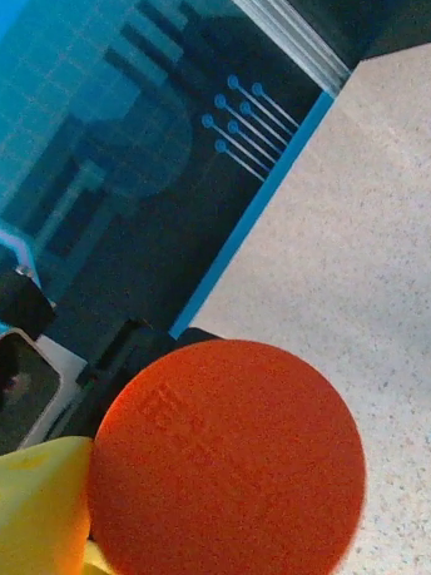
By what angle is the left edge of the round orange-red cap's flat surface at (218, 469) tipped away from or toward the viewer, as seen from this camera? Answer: Away from the viewer by 4°
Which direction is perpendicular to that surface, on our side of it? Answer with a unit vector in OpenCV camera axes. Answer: [-0.07, -0.44, -0.89]
